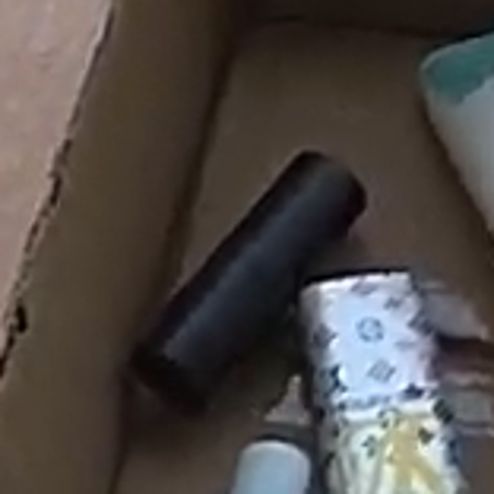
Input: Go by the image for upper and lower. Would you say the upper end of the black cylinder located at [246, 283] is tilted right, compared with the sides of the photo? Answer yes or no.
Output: Yes
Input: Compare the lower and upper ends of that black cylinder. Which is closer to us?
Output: The lower end
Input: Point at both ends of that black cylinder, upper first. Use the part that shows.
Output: [340, 163] and [152, 402]
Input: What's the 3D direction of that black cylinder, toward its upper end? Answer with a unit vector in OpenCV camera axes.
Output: (0.57, -0.73, 0.38)
